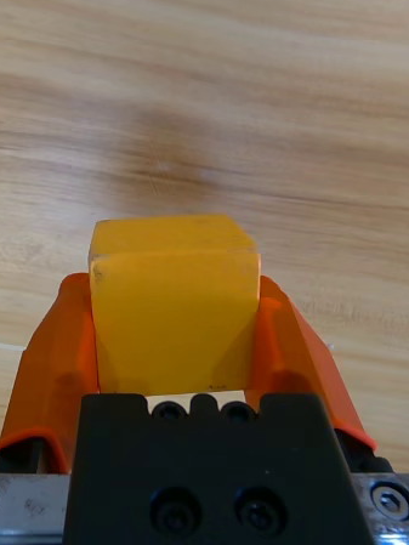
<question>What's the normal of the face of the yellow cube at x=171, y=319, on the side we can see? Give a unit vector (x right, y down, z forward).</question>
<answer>x=0.17, y=0.40, z=-0.90</answer>
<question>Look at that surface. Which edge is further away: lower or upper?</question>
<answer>lower</answer>
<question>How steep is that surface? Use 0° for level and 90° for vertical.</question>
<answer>3 degrees</answer>
